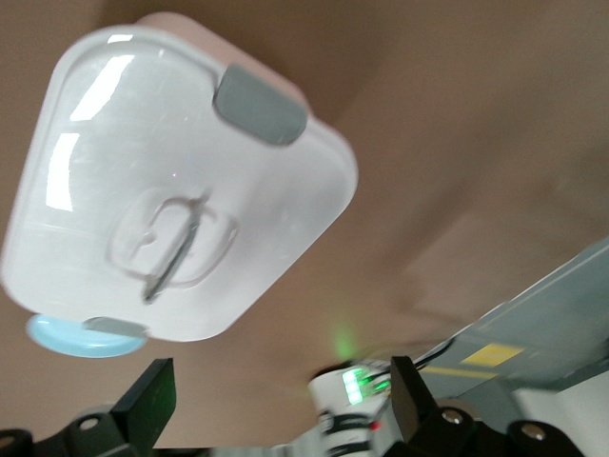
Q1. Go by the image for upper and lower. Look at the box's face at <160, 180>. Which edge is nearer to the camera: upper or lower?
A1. upper

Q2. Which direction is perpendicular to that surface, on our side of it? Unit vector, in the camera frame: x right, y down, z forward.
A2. (0.14, 0.72, -0.68)

